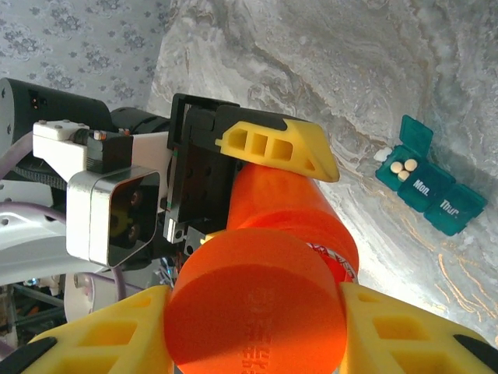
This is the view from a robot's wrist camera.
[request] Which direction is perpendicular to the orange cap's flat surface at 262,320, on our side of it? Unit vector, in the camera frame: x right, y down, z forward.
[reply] x=-0.02, y=0.27, z=-0.96
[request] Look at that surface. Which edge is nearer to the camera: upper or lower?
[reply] the upper edge
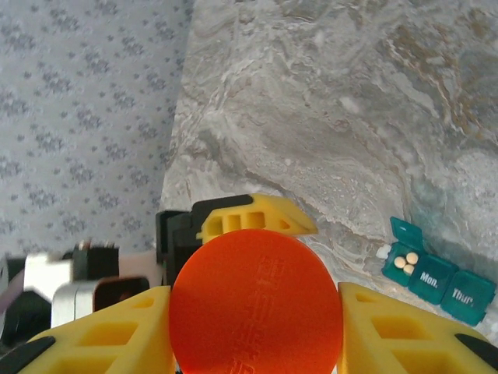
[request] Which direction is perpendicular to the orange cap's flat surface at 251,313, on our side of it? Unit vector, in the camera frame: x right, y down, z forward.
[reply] x=-0.07, y=-0.17, z=-0.98
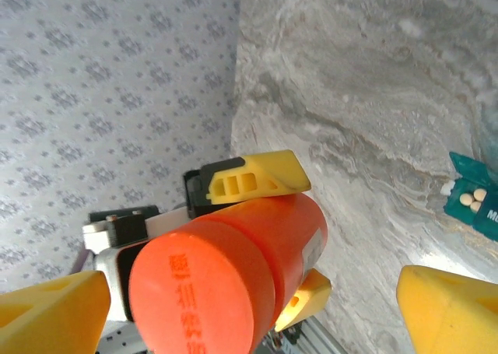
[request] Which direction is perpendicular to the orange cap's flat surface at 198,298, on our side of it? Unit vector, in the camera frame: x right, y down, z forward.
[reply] x=-0.42, y=0.08, z=-0.90
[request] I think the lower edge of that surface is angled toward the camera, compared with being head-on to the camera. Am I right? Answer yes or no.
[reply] no
